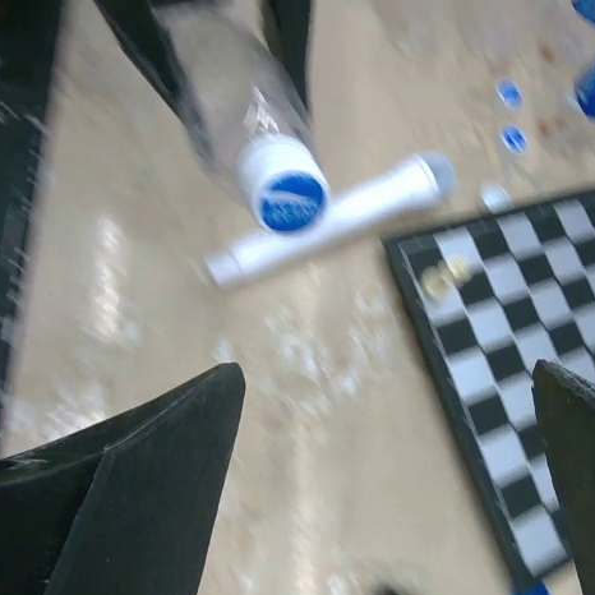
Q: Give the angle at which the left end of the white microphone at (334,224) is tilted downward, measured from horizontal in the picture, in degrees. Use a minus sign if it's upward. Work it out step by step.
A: Ends: left (214,281); right (453,167)
Result: 26
